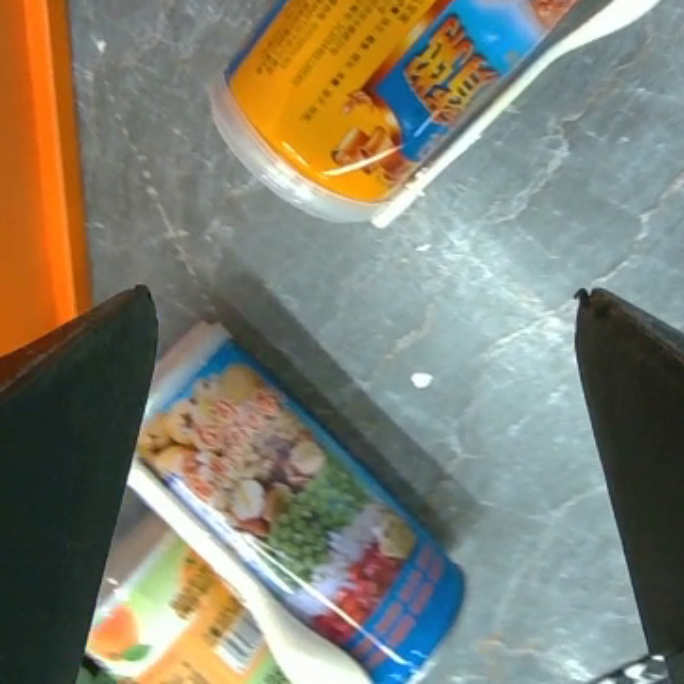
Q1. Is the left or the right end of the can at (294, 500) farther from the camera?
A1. The right end

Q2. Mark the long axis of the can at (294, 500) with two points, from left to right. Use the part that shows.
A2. (156, 363) and (444, 647)

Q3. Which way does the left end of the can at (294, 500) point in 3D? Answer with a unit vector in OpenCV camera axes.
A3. x=-0.70, y=-0.70, z=-0.12

